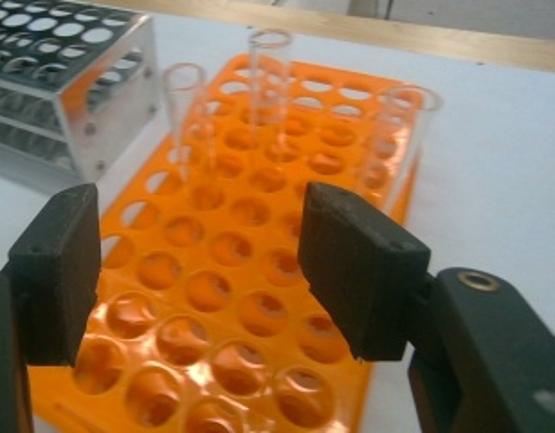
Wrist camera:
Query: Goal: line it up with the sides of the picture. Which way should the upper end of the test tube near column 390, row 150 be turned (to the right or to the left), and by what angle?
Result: Turn it to the left by 13 deg.
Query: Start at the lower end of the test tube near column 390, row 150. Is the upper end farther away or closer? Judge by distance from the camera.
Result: Farther away.
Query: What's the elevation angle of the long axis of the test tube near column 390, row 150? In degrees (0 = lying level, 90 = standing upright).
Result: 0 deg.
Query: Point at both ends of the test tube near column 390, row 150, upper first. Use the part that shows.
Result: column 404, row 85 and column 376, row 212
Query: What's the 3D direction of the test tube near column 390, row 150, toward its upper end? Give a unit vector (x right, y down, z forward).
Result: x=0.29, y=-0.71, z=0.64
